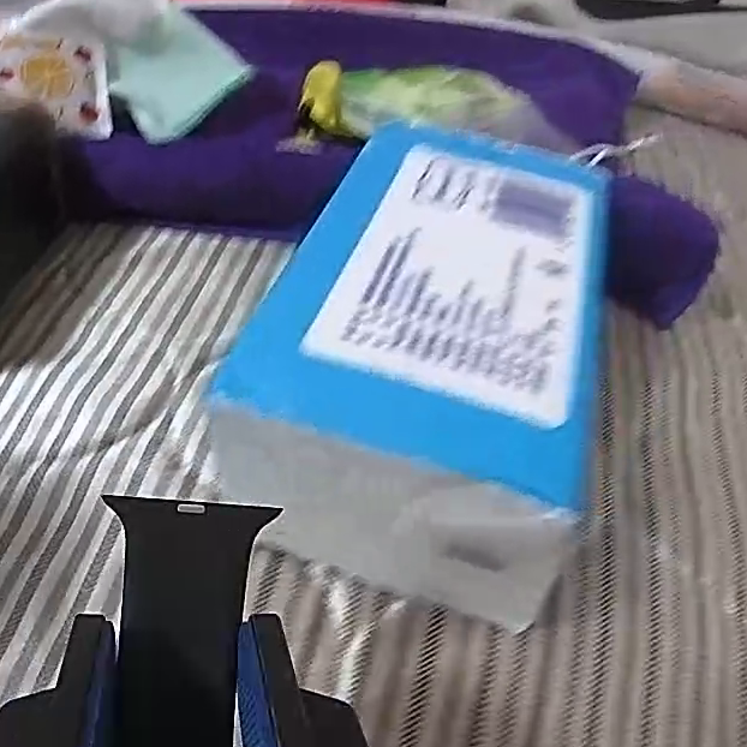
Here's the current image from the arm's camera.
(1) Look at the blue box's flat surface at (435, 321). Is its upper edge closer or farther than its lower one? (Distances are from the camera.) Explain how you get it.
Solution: Normal (right, down, forward): [0.08, -0.71, -0.70]
Result: Farther
